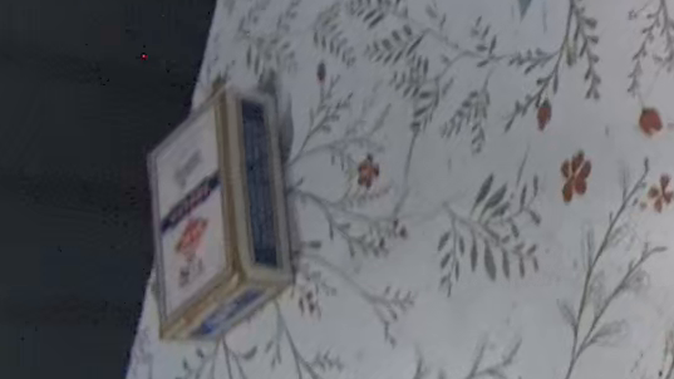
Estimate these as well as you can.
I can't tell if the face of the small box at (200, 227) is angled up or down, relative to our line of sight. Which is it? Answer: up
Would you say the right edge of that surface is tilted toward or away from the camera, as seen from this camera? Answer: toward the camera
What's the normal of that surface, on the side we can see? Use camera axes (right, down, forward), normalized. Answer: (-0.89, -0.17, -0.41)
